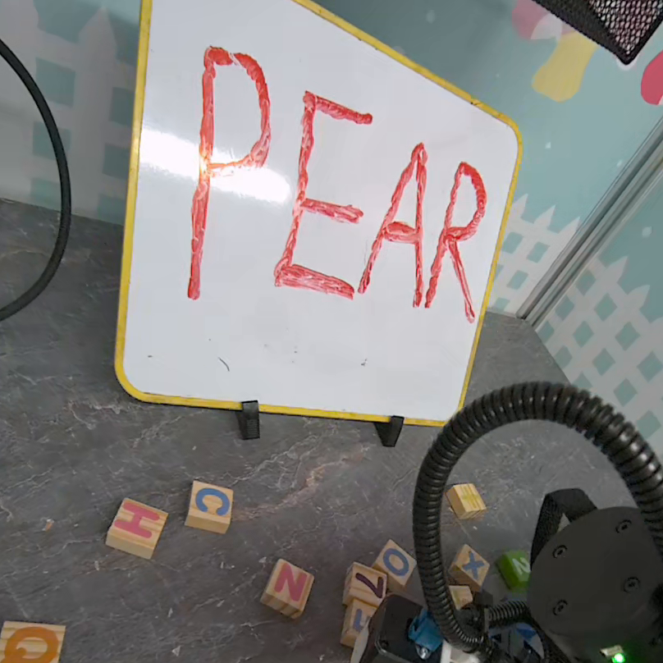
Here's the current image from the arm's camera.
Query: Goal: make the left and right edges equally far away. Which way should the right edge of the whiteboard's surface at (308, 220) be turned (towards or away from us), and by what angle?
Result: Turn it 28 deg towards us
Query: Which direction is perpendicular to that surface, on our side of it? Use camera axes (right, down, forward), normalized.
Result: (0.50, 0.13, -0.86)
